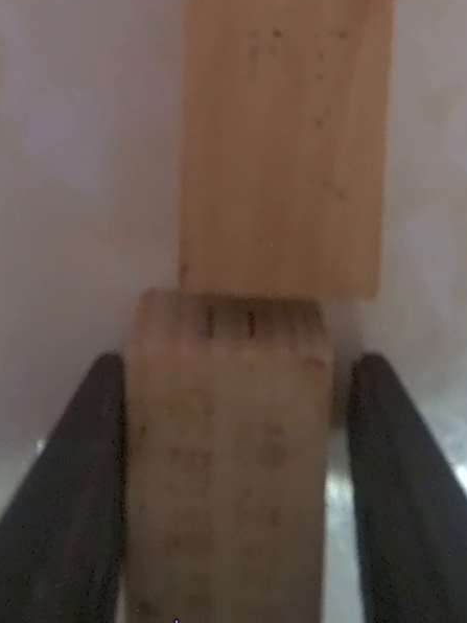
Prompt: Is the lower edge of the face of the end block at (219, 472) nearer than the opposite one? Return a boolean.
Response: false

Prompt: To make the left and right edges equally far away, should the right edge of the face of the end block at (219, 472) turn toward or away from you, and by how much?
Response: turn it away from me by 4 degrees

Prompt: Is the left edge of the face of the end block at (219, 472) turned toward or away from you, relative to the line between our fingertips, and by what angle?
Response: away from me by 1 degree

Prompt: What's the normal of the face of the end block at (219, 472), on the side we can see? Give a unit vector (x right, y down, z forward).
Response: x=-0.04, y=0.45, z=-0.89

